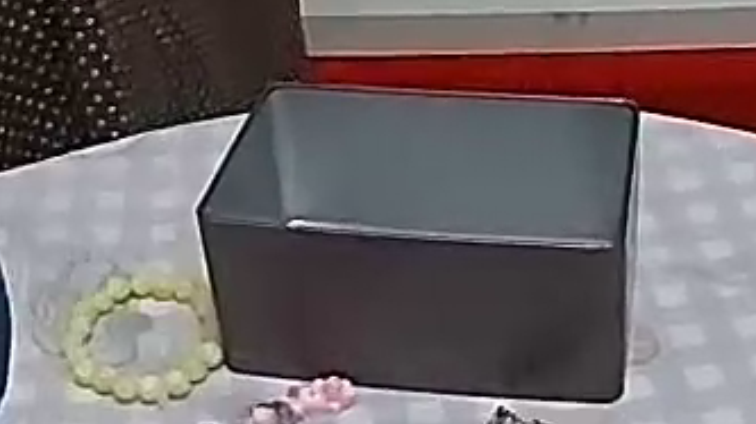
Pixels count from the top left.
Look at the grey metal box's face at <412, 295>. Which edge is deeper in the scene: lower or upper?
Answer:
lower
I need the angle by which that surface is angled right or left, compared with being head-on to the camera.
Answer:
14° left
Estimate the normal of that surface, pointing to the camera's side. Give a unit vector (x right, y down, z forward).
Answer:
x=-0.22, y=0.56, z=-0.80
